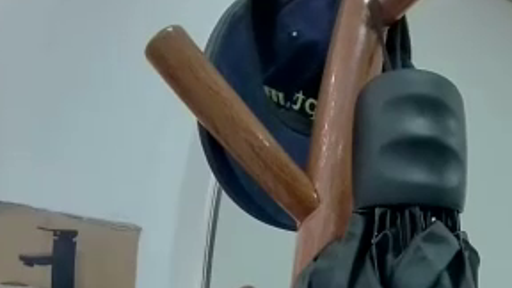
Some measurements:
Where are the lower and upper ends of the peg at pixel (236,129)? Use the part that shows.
(312,212) and (157,32)
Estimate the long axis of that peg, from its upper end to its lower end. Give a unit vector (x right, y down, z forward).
[0.65, 0.75, 0.10]
